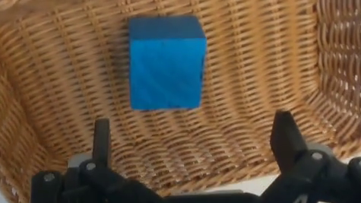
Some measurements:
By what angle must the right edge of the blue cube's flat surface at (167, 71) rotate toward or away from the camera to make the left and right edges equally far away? Turn it toward the camera by 5°.
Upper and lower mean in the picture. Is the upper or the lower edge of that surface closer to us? Upper.
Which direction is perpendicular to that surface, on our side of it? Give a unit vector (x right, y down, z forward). x=0.10, y=0.51, z=-0.85
